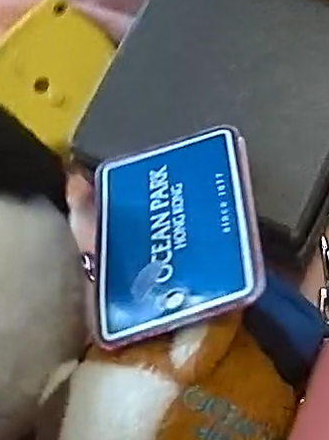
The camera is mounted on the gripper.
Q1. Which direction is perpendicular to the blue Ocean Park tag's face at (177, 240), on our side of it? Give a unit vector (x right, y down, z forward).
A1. x=-0.31, y=-0.61, z=-0.73

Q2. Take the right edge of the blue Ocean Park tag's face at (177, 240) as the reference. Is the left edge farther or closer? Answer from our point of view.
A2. farther

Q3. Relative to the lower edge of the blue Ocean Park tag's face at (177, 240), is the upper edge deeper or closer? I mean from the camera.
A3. deeper

